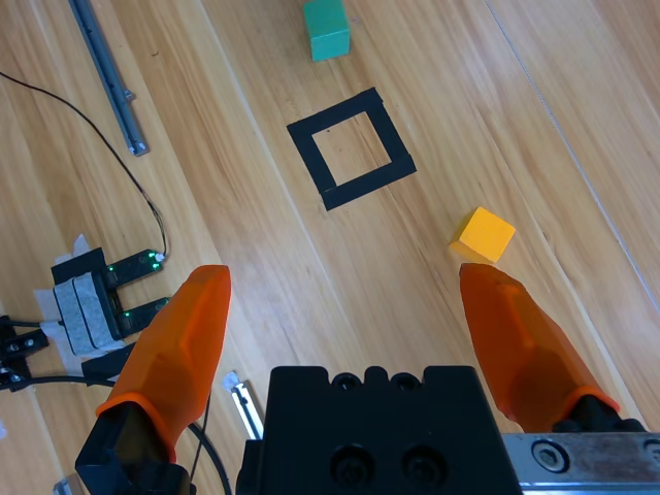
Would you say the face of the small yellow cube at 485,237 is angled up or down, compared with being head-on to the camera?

up

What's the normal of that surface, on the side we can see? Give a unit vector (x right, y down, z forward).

x=-0.03, y=-0.13, z=-0.99

